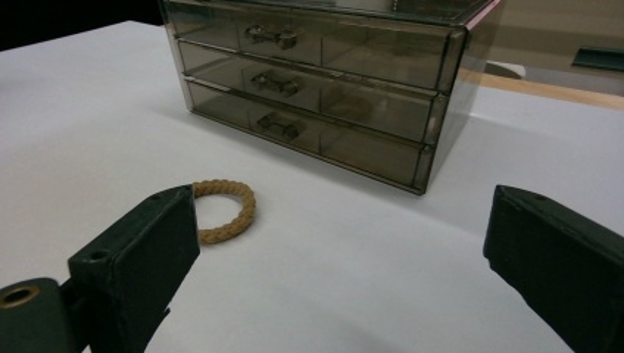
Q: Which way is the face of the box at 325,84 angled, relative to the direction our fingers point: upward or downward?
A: Down.
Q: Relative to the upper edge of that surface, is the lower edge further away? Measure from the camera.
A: Yes.
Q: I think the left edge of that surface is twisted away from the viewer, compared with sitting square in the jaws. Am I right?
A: Yes.
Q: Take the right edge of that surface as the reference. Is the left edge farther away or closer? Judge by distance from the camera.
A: Farther away.
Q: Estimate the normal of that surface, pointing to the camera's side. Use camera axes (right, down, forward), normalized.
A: x=-0.55, y=0.50, z=-0.67
